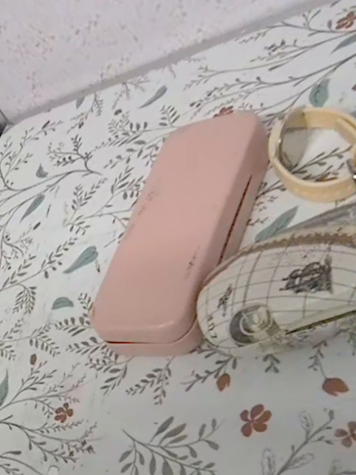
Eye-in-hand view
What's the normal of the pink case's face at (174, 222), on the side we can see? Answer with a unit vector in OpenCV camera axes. (-0.41, -0.65, -0.64)
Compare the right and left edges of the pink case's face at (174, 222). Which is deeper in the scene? the left edge
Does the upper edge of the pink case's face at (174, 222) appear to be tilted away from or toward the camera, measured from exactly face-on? away from the camera
